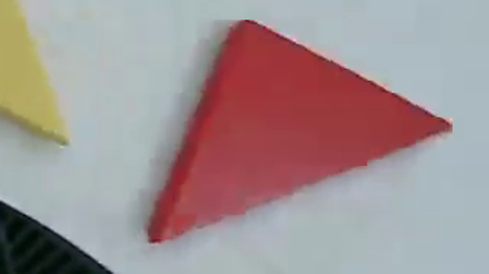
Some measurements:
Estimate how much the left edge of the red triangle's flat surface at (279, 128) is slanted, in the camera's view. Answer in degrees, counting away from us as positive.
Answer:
-26
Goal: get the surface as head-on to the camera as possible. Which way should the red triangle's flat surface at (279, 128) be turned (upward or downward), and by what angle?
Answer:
Turn it 7 degrees down.
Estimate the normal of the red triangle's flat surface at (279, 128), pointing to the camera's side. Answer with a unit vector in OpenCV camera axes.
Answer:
[0.39, -0.09, -0.91]
